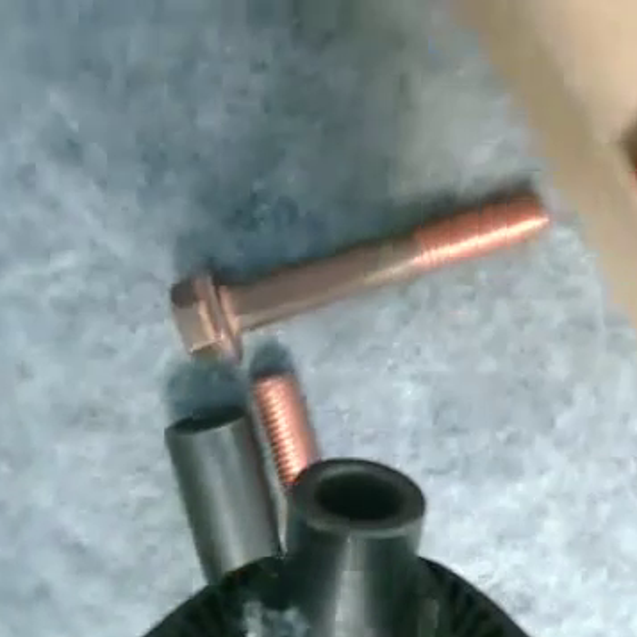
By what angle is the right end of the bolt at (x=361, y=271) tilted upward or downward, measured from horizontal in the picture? 17 degrees up
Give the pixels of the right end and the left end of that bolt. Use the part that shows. (x=549, y=211) and (x=177, y=328)
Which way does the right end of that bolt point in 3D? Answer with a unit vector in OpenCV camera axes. x=0.95, y=-0.31, z=0.05
